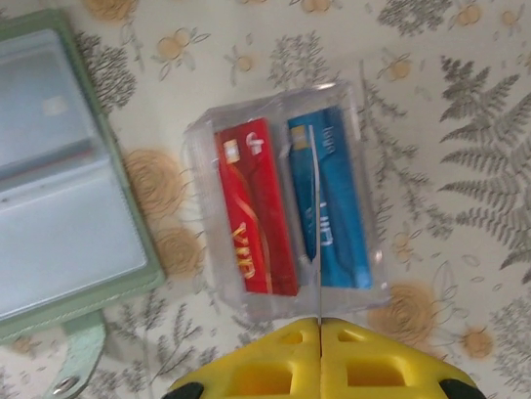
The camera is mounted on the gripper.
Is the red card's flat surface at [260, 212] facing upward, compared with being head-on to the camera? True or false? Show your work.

Normal (right, down, forward): (-0.71, 0.18, -0.68)
Result: False

